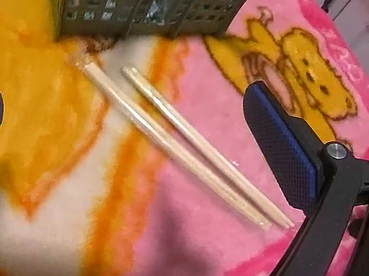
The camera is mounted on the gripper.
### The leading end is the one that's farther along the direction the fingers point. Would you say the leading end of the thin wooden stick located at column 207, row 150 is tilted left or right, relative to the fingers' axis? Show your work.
Ends: left column 125, row 66; right column 290, row 228
Axis, right to left (right, down, forward): x=-0.69, y=-0.72, z=-0.05
Fingers: x=-0.20, y=-0.64, z=0.74
Result: left

